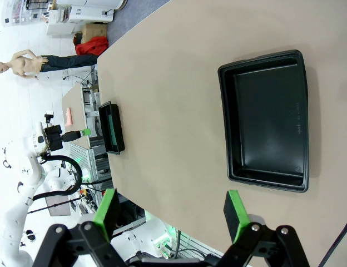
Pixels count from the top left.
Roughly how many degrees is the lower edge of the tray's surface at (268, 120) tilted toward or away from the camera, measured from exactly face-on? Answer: away by 7 degrees
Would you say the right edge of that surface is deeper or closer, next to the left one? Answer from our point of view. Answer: closer
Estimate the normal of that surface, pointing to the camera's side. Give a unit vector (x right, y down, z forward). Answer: (-0.75, 0.16, -0.64)
